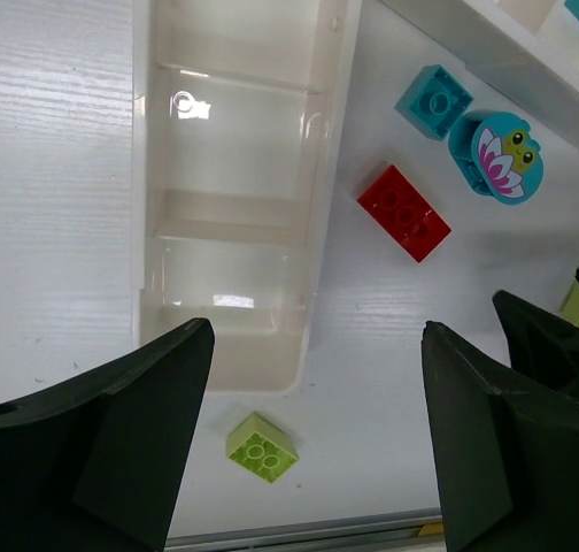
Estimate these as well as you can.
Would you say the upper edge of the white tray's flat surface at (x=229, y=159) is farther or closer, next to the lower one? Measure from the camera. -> Closer.
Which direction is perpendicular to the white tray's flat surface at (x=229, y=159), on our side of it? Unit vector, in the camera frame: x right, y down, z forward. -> (0.12, 0.38, -0.92)
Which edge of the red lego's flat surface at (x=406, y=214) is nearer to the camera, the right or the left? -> The left edge.
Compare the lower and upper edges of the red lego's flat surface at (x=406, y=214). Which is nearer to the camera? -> The upper edge.
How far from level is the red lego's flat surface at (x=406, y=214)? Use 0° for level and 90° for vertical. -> 3 degrees.
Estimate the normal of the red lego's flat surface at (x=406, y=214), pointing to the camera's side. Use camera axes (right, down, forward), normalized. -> (0.10, 0.34, -0.94)
